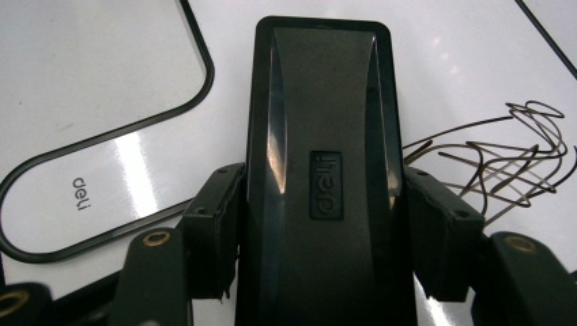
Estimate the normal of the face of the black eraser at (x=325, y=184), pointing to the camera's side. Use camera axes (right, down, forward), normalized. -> [0.03, -0.28, -0.96]
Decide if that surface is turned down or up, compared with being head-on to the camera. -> Up
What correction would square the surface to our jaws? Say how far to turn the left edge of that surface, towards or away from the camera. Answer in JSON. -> {"turn": "away", "degrees": 1}
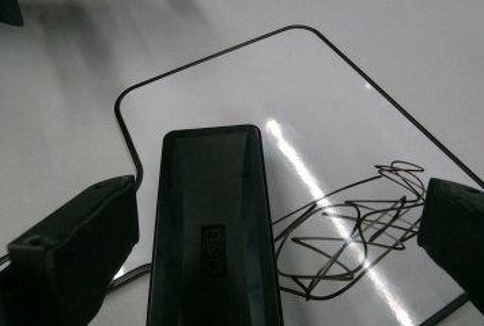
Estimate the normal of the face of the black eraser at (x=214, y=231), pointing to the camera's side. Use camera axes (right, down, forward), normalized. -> [-0.06, -0.51, -0.86]
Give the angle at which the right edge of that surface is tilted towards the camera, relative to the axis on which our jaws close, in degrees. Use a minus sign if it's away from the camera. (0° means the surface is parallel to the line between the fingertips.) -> 3
